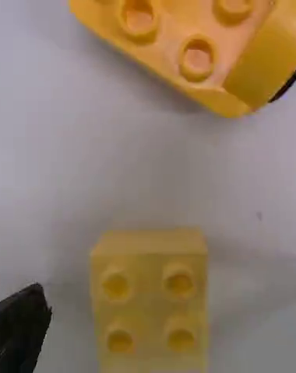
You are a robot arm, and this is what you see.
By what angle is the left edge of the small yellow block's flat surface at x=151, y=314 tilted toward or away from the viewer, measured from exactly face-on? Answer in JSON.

{"direction": "away", "degrees": 5}

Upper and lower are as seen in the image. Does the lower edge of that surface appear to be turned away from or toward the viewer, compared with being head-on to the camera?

Away

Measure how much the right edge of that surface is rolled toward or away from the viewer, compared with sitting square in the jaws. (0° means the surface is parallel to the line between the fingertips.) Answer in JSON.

{"direction": "away", "degrees": 3}

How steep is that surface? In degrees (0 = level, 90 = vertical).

1°

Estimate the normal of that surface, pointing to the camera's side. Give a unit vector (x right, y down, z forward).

[-0.10, 0.17, -0.98]

